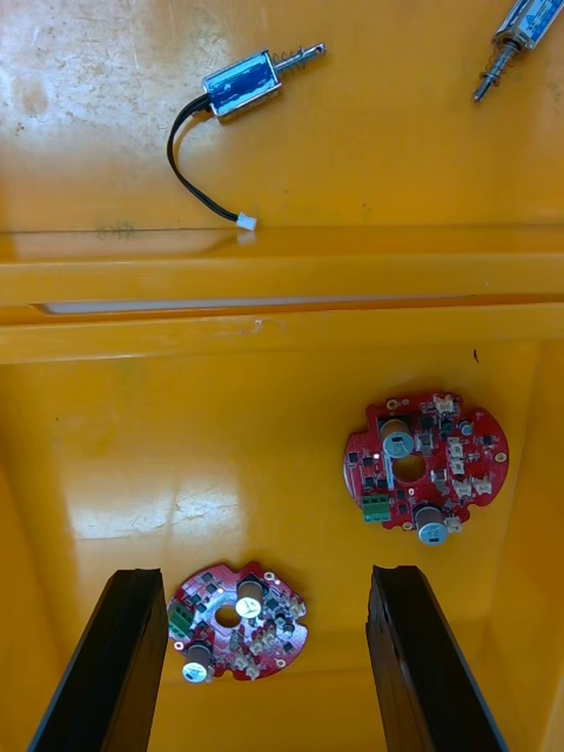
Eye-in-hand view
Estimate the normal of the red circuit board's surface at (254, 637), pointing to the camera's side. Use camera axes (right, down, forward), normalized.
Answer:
[-0.01, 0.25, -0.97]
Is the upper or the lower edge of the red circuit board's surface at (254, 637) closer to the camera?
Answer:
Upper
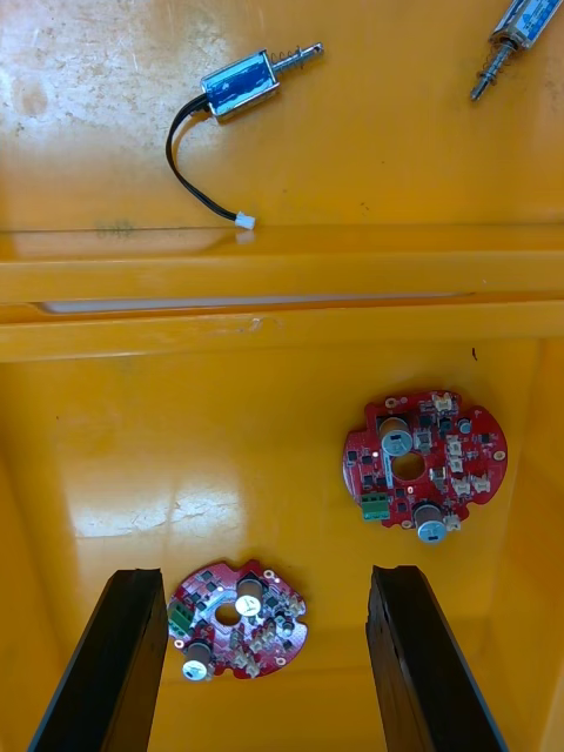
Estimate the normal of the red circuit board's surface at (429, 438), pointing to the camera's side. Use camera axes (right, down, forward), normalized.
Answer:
[-0.07, 0.41, -0.91]
